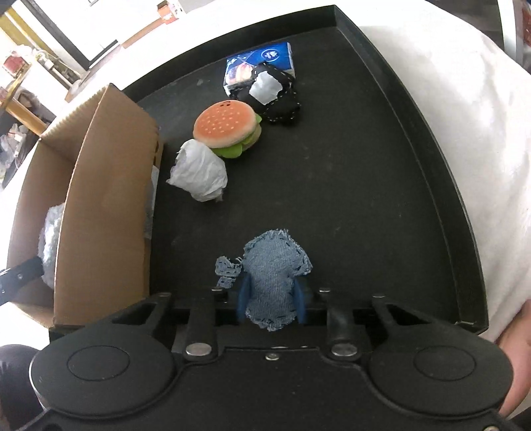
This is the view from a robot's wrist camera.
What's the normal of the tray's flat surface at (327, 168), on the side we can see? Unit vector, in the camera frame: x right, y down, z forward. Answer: [-0.29, -0.32, -0.90]
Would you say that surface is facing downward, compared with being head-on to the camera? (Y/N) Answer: N
